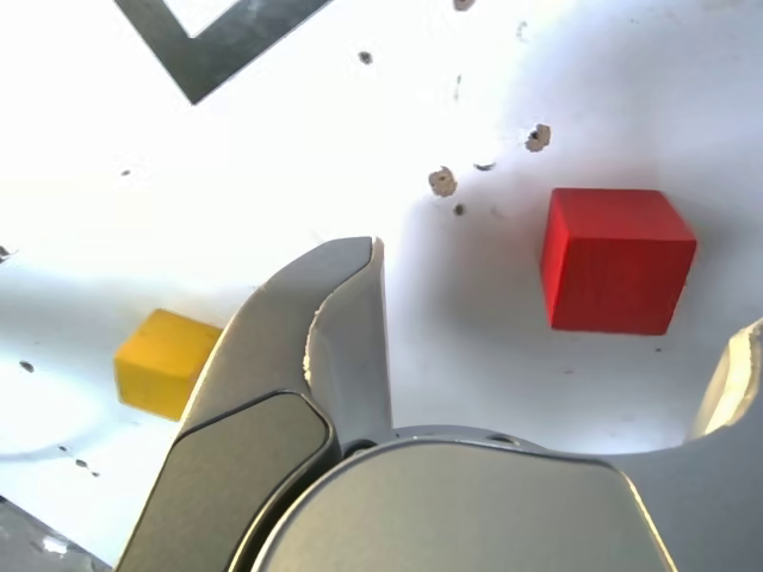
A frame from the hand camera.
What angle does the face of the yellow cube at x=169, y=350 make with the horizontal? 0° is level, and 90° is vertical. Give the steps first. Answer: Normal (right, down, forward): x=0.20, y=-0.74, z=-0.64
Up: x=-0.18, y=0.57, z=-0.80
Result: 87°
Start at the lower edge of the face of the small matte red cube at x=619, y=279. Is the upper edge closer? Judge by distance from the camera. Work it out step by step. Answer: Normal (right, down, forward): x=-0.20, y=0.55, z=-0.81
Result: yep
